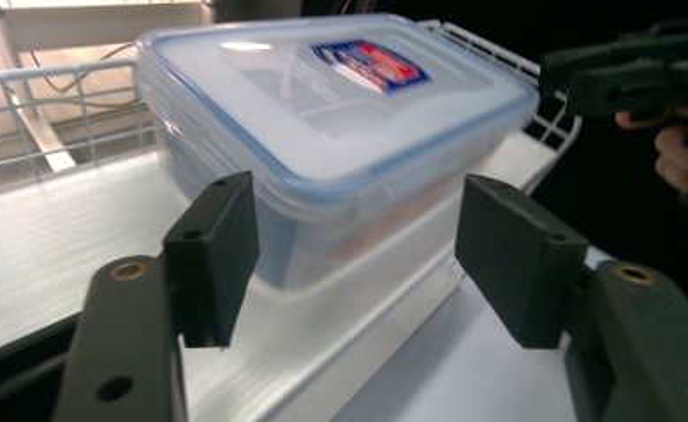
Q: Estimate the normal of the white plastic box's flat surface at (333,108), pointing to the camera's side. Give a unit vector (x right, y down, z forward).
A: [0.26, -0.69, -0.68]
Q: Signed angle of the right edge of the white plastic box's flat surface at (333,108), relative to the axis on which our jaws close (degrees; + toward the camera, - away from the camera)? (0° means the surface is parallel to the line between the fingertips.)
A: -14
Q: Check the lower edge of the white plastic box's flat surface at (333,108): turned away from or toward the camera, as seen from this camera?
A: Toward.
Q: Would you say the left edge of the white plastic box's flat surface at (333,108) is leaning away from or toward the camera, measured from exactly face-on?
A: Toward.
